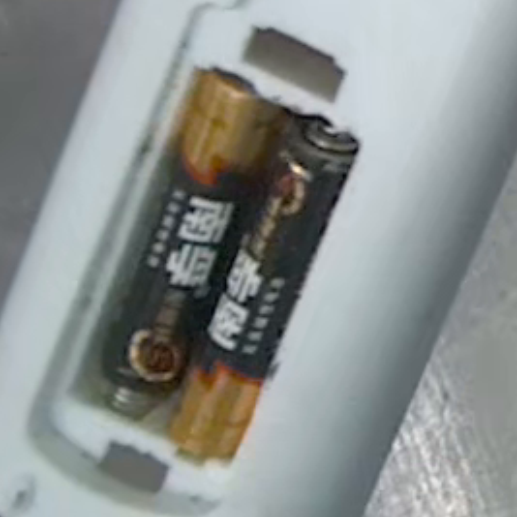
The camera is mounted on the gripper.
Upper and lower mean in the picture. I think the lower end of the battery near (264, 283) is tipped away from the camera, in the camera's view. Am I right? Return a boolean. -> True
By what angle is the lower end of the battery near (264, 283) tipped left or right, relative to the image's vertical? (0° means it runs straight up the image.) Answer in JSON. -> {"direction": "left", "degrees": 22}
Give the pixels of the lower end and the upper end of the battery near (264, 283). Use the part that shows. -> (194, 460) and (328, 120)
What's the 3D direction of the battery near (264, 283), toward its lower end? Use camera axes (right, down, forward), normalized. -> x=-0.25, y=0.82, z=0.52
